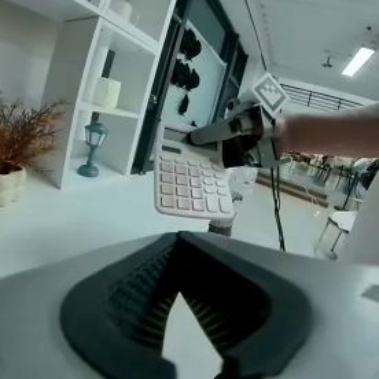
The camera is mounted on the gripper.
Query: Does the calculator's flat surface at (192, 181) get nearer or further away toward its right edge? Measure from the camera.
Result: Further away
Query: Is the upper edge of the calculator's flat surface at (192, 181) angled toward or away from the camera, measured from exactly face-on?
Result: Away
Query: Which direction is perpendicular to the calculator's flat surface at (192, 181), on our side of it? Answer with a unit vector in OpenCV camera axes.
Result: x=0.40, y=-0.41, z=-0.82
